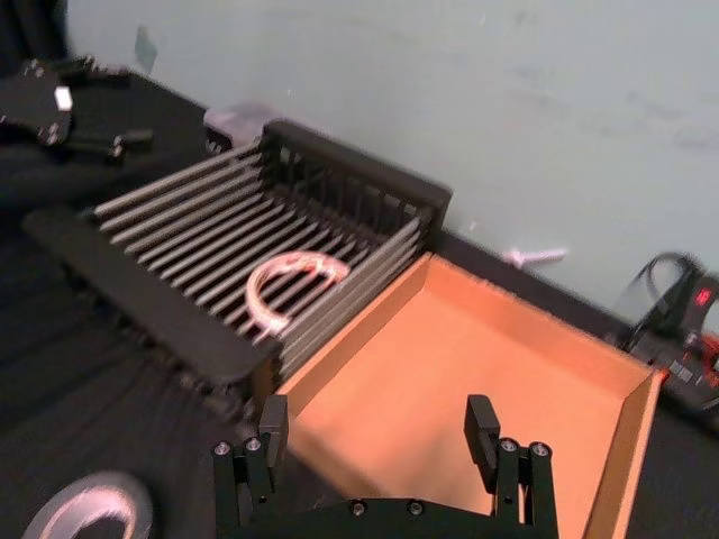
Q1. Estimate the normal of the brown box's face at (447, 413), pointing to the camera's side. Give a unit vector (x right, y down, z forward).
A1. x=0.09, y=-0.76, z=-0.65

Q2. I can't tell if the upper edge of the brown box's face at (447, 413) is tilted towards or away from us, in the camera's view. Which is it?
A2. Away.

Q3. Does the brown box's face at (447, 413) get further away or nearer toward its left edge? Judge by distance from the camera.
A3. Nearer.

